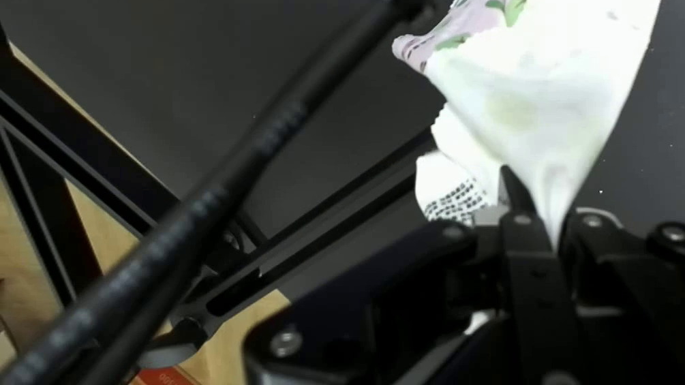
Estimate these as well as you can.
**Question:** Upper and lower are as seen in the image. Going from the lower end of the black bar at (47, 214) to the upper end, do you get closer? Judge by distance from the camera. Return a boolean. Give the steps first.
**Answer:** Ends: upper (6, 127); lower (86, 297)
Axis, lower to upper (right, down, forward): (-0.14, -0.85, -0.51)
Result: true

